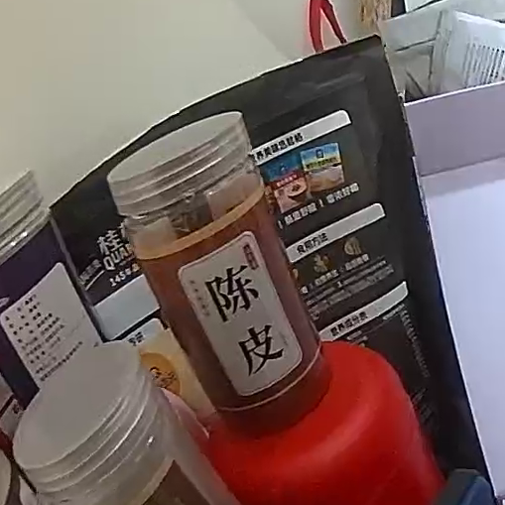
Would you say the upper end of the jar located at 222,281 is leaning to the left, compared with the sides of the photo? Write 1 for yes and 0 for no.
1

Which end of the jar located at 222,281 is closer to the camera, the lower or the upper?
The upper end

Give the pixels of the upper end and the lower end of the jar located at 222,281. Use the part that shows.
173,131 and 288,425

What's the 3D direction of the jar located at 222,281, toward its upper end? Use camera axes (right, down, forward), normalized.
[-0.36, -0.89, -0.29]

